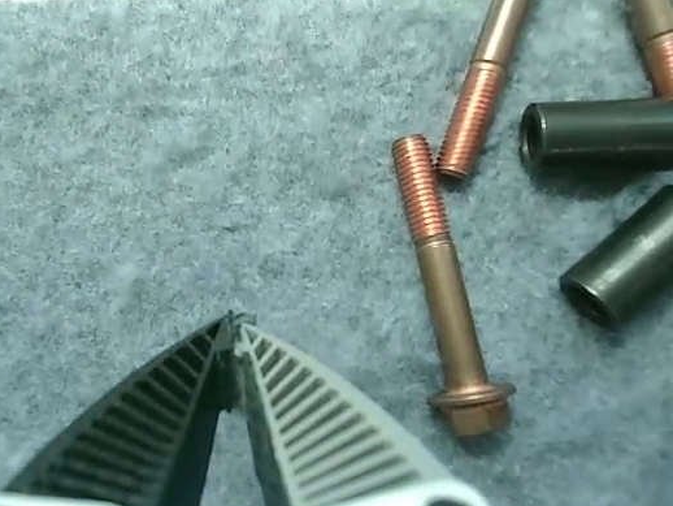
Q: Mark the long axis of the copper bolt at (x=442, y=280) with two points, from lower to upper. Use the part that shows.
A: (x=478, y=434) and (x=409, y=136)
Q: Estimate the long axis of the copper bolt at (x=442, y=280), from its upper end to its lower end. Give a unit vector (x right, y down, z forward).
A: (0.19, 0.97, -0.17)
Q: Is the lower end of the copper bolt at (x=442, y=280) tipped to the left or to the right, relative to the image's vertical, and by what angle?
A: Right by 13 deg.
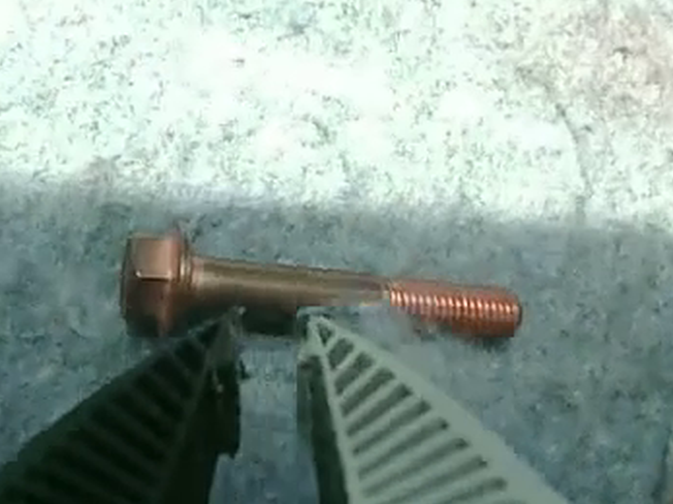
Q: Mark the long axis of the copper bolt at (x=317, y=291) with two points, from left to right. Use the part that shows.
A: (x=120, y=276) and (x=521, y=306)
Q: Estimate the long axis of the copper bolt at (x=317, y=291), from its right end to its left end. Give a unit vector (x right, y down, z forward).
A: (-0.91, -0.08, -0.40)
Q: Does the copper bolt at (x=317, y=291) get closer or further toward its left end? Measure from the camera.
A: Closer.
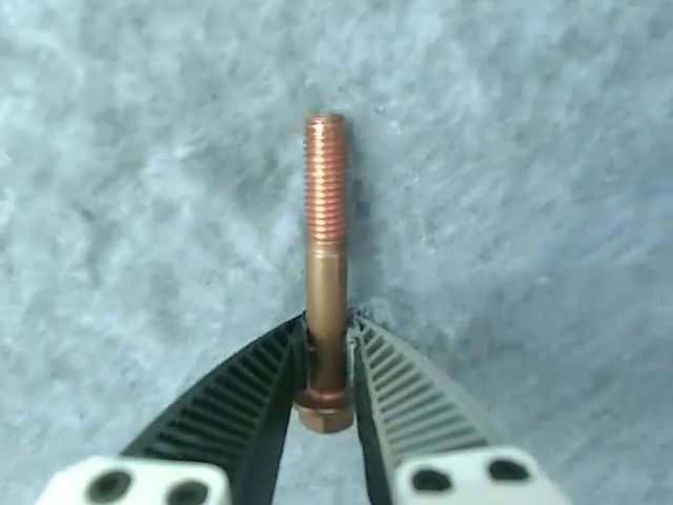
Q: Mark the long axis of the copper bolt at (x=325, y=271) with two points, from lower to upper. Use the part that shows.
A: (x=329, y=432) and (x=320, y=114)
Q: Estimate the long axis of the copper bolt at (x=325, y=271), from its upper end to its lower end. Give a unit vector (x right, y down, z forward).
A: (0.02, 0.96, 0.29)
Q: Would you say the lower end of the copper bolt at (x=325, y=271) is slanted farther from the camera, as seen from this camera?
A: Yes.
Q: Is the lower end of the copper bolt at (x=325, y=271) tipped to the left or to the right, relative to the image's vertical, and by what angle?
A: Right by 2 deg.
